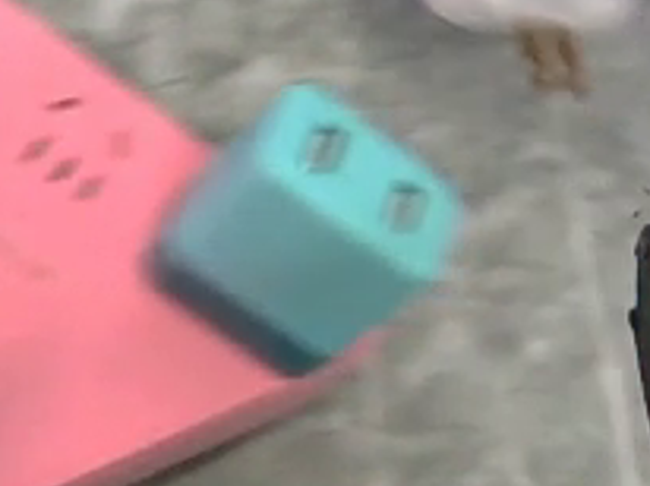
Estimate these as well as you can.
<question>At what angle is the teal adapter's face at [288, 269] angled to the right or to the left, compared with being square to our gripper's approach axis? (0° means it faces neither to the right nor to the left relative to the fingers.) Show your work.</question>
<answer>Normal (right, down, forward): [-0.24, 0.66, -0.72]
Fingers: [0.01, -0.84, 0.54]
Result: Left by 13°</answer>
